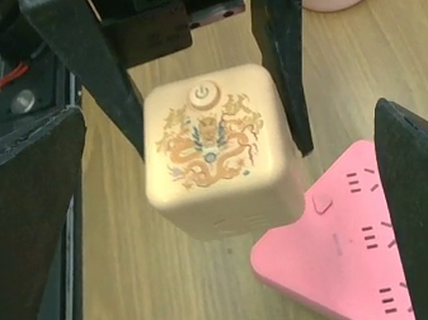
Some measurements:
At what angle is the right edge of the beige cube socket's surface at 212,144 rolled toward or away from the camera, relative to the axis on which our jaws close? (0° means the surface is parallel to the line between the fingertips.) toward by 11°
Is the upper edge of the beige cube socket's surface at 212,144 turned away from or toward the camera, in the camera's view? away
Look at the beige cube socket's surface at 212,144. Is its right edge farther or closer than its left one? closer
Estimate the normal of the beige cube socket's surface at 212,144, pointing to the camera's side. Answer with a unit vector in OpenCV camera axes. [-0.26, -0.37, -0.89]
